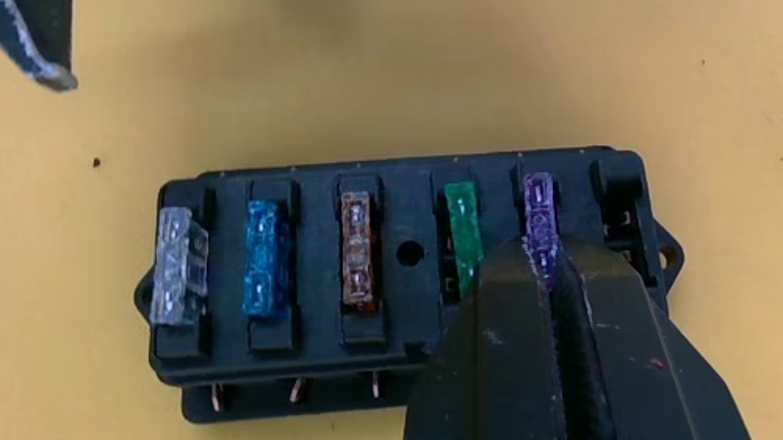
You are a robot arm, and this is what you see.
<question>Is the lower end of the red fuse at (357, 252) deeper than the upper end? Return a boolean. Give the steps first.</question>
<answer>Ends: lower (359, 311); upper (355, 192)
Axis, upper to lower (right, down, forward): [0.06, 0.94, -0.34]
Result: false</answer>
